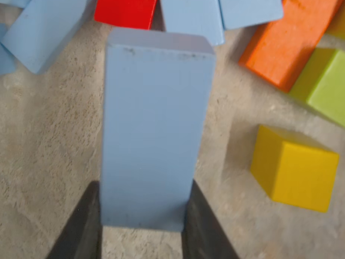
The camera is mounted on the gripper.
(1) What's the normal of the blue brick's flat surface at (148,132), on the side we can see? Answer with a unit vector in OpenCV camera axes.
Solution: [0.06, 0.57, -0.82]
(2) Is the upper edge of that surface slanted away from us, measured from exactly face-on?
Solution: nope
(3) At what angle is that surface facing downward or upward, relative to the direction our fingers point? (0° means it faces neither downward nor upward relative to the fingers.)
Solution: up by 9 degrees
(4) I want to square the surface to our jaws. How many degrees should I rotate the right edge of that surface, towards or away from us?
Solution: turn it away from us by 2 degrees
